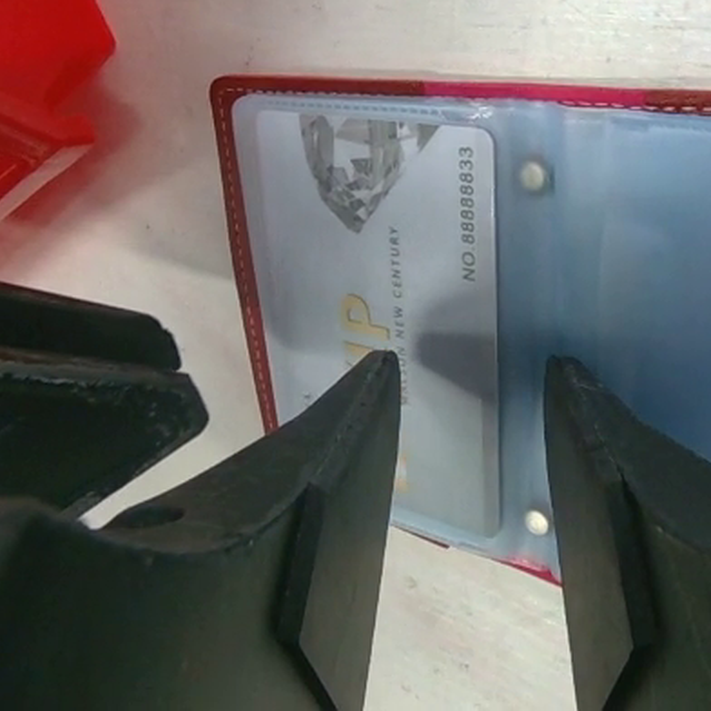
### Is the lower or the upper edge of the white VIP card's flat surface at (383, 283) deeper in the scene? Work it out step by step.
Normal (right, down, forward): x=-0.67, y=0.37, z=-0.65
Result: The lower edge.

